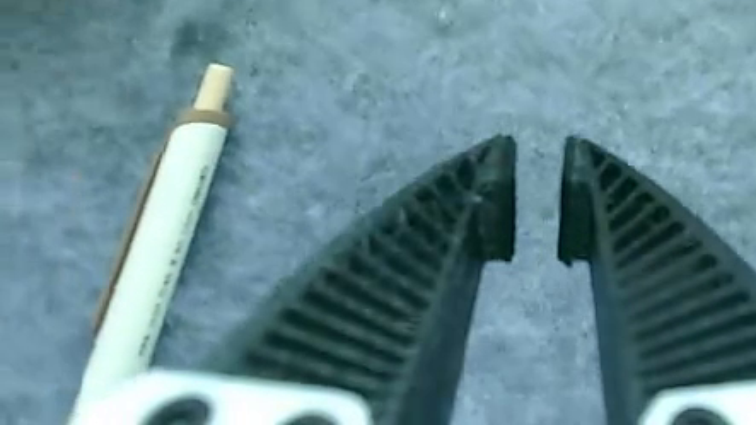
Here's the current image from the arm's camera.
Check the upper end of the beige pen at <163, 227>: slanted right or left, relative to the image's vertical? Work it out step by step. Ends: upper <222, 65>; lower <98, 412>
Result: right
